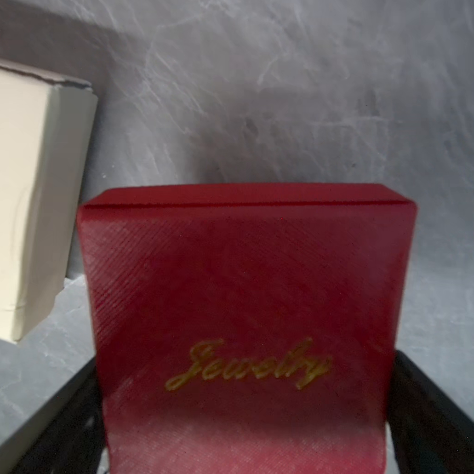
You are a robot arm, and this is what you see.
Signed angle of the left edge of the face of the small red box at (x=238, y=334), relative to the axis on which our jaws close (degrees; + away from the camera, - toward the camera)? -3
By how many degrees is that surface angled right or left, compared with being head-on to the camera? 0°
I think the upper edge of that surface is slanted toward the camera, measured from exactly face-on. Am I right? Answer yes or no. yes
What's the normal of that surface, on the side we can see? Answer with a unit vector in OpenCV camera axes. (0.00, 0.32, -0.95)
